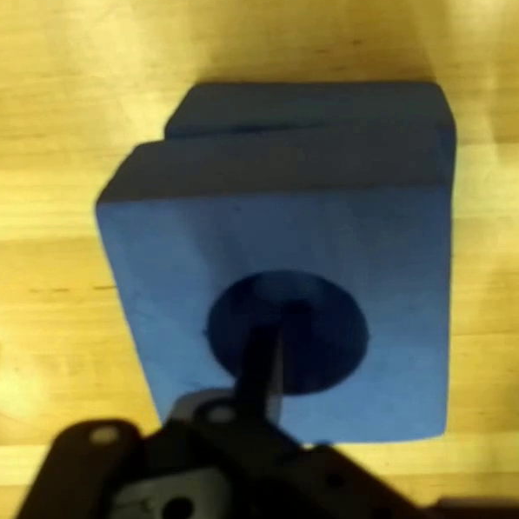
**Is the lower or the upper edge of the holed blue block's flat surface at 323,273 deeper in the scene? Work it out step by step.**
Normal (right, down, forward): [-0.13, 0.53, -0.84]
Result: The lower edge.

